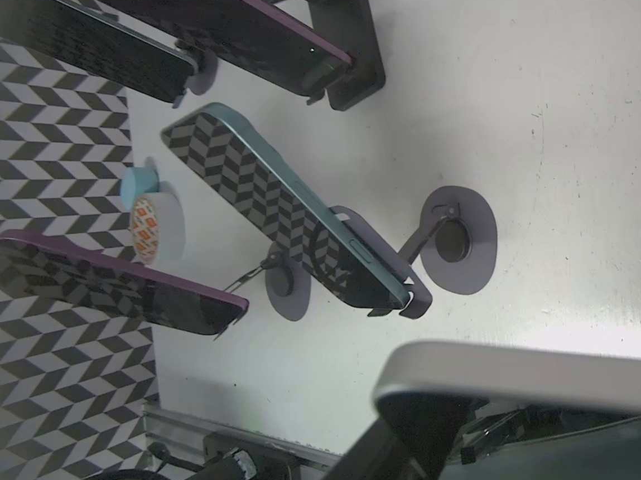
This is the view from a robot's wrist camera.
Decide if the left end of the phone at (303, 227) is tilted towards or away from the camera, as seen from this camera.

towards

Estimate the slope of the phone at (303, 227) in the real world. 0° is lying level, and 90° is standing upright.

36 deg

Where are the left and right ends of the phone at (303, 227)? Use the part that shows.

(181, 119) and (399, 313)

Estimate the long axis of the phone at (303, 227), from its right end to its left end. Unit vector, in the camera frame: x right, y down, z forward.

x=-0.69, y=-0.70, z=-0.19

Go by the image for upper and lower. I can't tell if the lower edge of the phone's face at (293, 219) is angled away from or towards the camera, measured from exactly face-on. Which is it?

away

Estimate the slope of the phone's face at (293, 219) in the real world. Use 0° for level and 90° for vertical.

36 deg

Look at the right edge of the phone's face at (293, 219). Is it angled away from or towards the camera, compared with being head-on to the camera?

towards

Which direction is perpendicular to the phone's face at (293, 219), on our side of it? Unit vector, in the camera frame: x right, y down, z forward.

x=-0.58, y=0.69, z=-0.44

